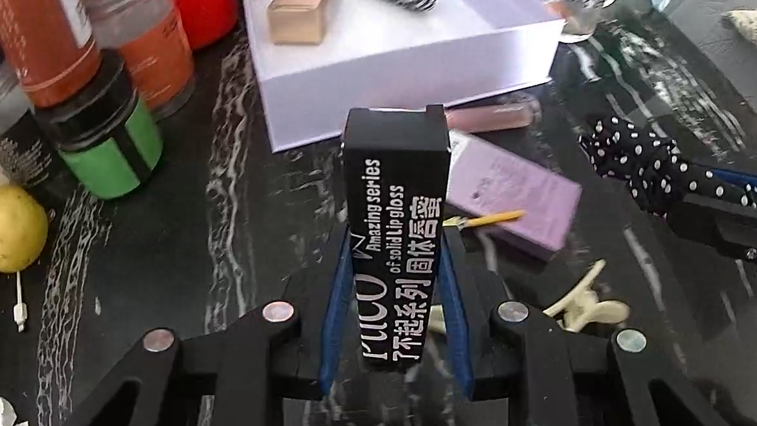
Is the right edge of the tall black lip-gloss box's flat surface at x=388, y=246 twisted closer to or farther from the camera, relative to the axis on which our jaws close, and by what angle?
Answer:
4 deg closer to the camera
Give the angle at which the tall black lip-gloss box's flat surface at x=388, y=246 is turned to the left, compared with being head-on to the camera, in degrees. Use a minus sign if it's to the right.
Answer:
6
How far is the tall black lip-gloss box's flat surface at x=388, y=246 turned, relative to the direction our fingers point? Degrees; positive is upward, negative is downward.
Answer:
-17
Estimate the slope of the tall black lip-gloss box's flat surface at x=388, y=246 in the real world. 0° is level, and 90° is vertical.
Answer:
75 deg
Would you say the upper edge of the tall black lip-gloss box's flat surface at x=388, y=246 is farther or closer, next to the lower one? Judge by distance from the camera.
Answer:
Closer
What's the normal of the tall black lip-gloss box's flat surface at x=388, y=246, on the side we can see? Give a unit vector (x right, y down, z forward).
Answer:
(-0.09, 0.70, -0.71)
